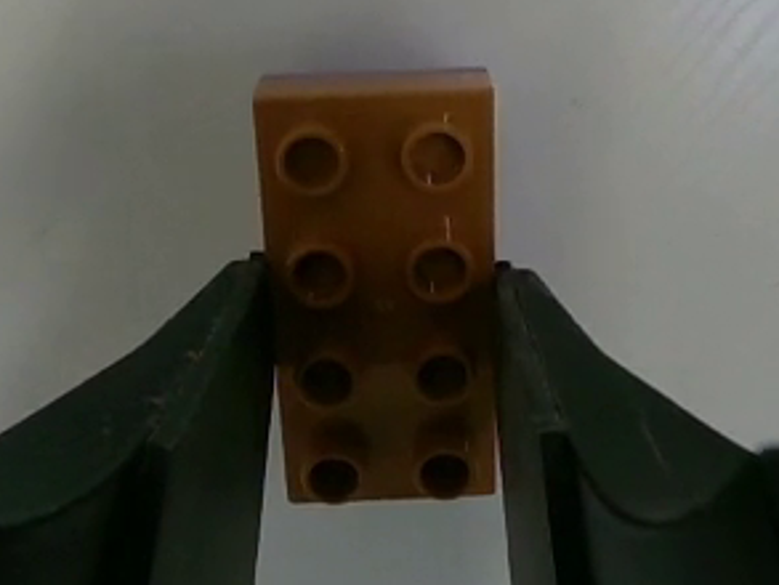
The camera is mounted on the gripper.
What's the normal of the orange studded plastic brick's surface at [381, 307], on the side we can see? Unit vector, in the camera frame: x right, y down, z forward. (0.02, 0.43, -0.90)
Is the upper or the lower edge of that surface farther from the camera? The lower edge
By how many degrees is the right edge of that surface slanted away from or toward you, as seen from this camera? 1 degree away from me
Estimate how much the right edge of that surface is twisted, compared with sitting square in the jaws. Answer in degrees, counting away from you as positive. 3
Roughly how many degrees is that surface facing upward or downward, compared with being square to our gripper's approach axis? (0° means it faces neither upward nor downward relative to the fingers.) 32 degrees upward
